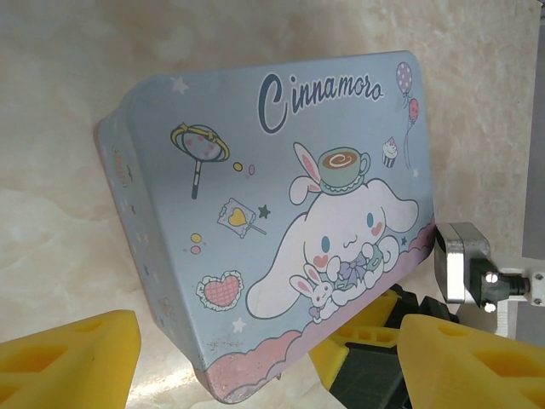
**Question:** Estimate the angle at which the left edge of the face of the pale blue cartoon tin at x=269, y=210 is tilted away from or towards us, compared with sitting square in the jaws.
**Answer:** 36° towards

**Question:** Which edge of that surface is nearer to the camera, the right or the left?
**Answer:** Left

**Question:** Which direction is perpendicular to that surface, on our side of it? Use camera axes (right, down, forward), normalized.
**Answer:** [0.60, 0.07, -0.79]

